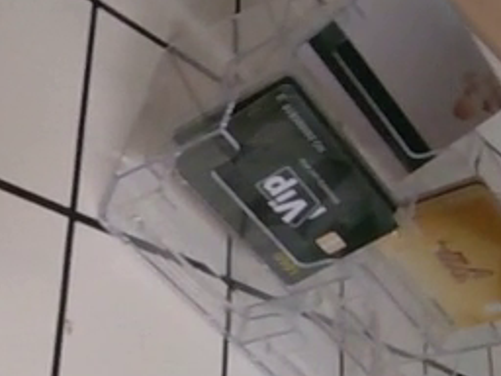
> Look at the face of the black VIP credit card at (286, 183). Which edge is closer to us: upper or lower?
The upper edge
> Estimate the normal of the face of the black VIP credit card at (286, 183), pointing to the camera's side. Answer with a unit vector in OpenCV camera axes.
(0.18, 0.59, -0.79)
